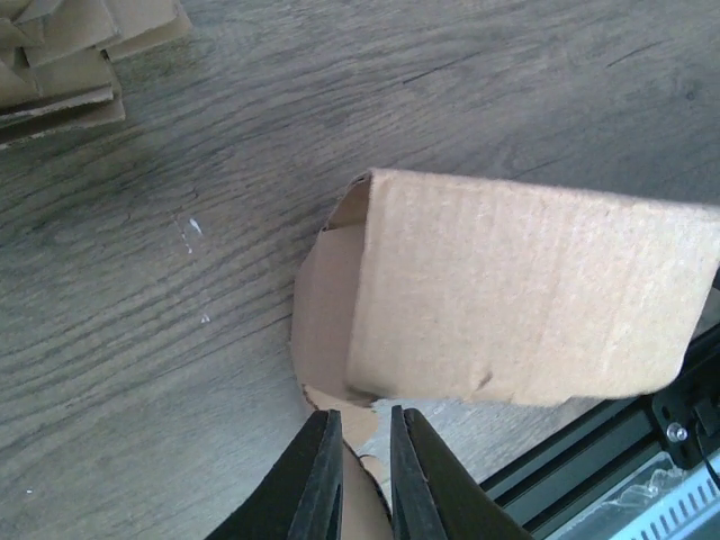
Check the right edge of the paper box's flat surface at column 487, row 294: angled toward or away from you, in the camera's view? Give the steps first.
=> Normal (right, down, forward): (0.14, 0.28, -0.95)
Result: Away
